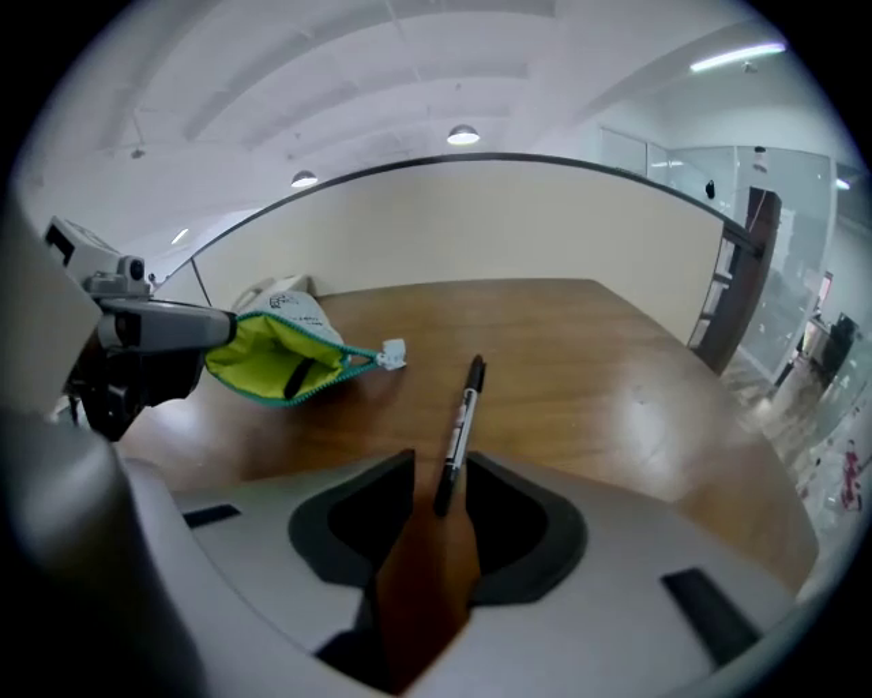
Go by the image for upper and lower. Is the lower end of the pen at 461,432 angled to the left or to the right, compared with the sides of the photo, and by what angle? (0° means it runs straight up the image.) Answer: 15° left
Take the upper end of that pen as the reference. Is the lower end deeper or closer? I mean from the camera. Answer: closer
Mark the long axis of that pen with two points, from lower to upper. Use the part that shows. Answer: 436,515 and 480,355
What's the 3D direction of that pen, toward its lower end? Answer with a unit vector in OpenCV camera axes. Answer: x=-0.31, y=0.60, z=-0.74
